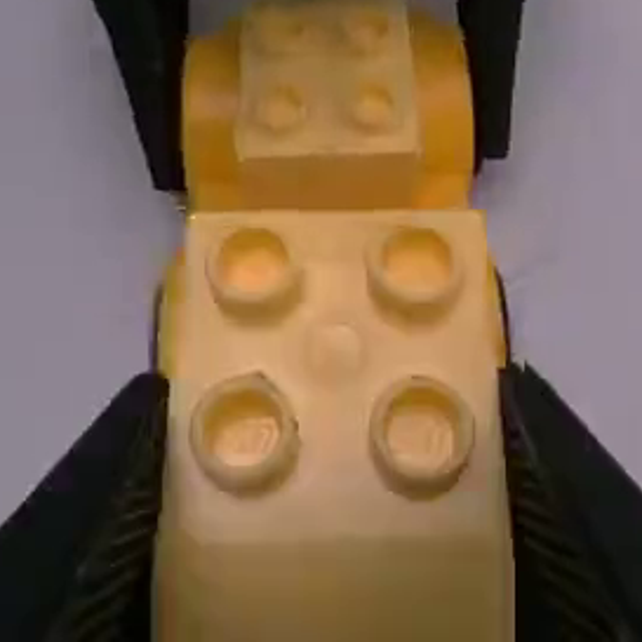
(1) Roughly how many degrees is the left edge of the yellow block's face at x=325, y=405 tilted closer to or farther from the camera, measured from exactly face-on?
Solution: farther from the camera by 3°
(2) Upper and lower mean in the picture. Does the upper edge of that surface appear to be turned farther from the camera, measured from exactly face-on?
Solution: yep
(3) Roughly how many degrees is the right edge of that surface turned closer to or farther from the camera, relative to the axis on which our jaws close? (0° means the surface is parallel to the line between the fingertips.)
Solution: closer to the camera by 1°
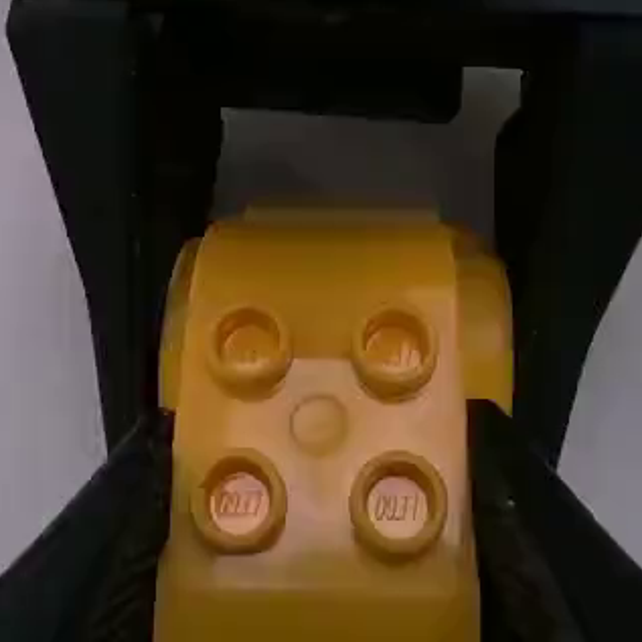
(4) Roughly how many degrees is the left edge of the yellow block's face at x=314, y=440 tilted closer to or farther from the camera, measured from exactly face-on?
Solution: farther from the camera by 3°
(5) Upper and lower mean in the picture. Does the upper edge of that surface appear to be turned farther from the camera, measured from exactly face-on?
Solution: yep
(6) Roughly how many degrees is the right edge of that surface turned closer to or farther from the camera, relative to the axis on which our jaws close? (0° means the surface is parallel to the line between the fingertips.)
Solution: closer to the camera by 2°
